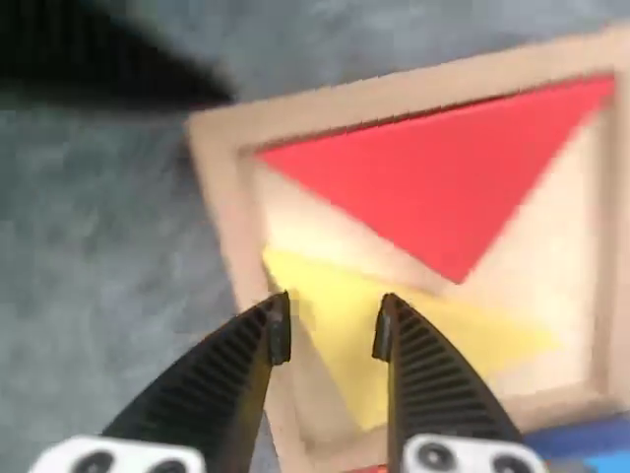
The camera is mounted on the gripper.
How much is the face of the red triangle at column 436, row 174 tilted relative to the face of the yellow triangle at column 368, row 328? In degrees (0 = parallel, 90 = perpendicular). 1°
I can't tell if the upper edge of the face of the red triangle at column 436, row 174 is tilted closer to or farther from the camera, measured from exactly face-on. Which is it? closer to the camera
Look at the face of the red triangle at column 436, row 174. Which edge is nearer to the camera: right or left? the left edge
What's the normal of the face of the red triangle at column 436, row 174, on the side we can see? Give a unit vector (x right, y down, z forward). (0.10, 0.32, -0.94)
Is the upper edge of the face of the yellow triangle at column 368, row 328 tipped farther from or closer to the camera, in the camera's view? closer to the camera
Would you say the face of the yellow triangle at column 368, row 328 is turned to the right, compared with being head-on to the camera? yes
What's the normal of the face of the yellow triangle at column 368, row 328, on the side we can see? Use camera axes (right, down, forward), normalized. (0.09, 0.34, -0.94)
